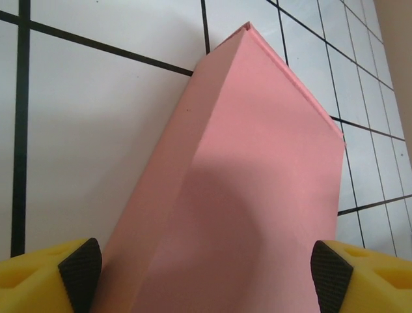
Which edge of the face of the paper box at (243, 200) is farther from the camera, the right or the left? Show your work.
Normal (right, down, forward): (0.62, -0.17, -0.76)
Result: Right
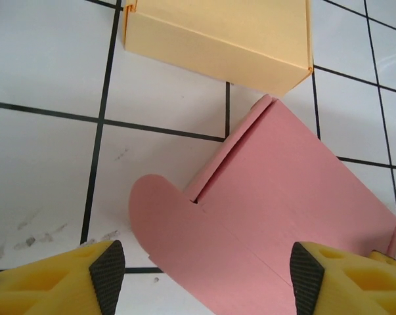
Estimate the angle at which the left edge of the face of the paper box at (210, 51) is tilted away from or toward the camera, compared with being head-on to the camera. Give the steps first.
Normal (right, down, forward): (-0.07, 0.93, -0.36)
Result: 4° away
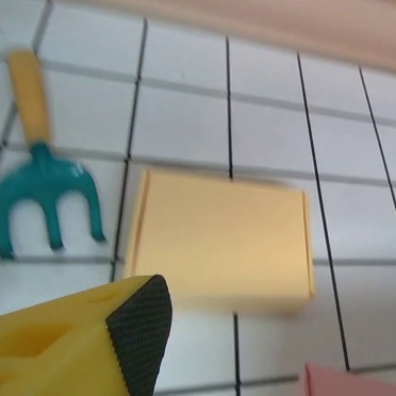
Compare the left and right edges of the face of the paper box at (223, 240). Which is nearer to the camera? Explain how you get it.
Normal (right, down, forward): (0.17, -0.45, -0.88)
Result: Left
